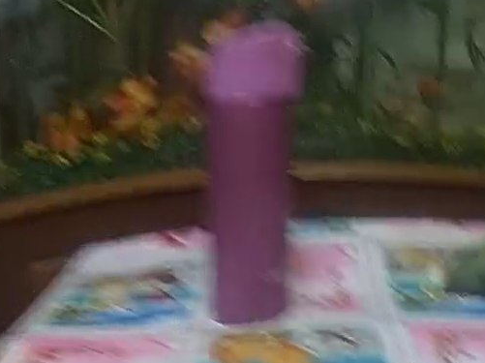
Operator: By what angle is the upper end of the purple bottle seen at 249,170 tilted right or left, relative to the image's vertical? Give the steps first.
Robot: Ends: upper 261,21; lower 246,322
Result: 3° right
